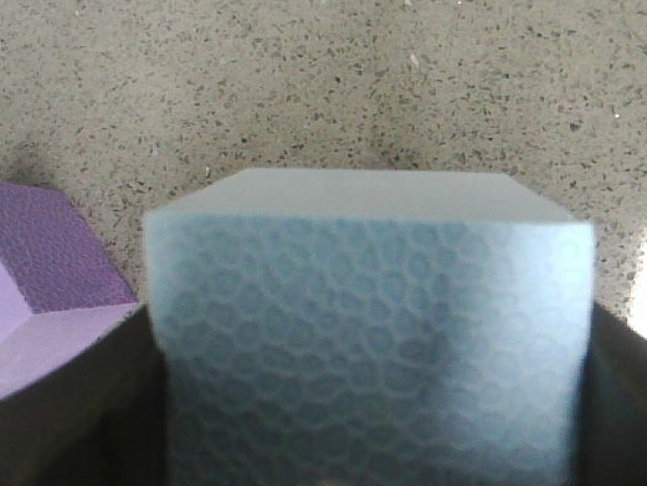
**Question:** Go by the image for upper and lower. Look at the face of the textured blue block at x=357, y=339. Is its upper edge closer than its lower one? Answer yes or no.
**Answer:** Yes

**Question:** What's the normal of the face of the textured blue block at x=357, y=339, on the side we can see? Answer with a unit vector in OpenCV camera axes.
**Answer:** x=-0.09, y=0.22, z=-0.97

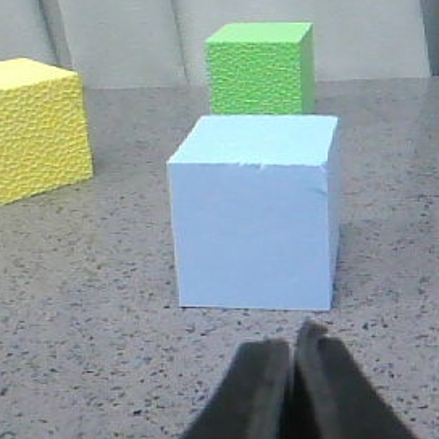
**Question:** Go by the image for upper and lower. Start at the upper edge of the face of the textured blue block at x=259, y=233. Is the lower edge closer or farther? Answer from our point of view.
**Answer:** Farther

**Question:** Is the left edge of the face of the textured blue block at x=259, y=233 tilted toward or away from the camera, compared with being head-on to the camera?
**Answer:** Away

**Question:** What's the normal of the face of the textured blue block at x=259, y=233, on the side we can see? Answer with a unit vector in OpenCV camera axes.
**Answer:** x=-0.19, y=0.41, z=-0.89

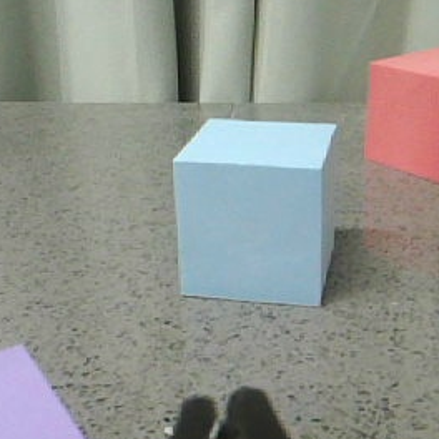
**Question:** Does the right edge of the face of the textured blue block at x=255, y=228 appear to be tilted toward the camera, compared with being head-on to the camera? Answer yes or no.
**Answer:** Yes

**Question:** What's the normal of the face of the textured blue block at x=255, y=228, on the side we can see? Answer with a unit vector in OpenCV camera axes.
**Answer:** x=-0.23, y=0.37, z=-0.90

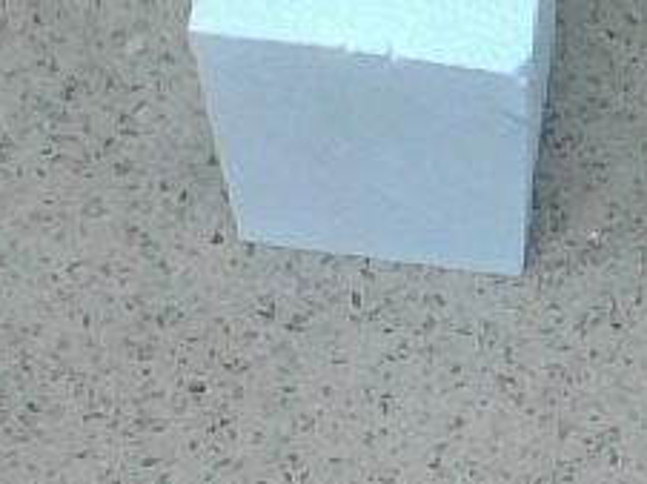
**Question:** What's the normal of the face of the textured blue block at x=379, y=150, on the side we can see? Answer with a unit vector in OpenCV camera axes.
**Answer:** x=-0.18, y=0.81, z=-0.55

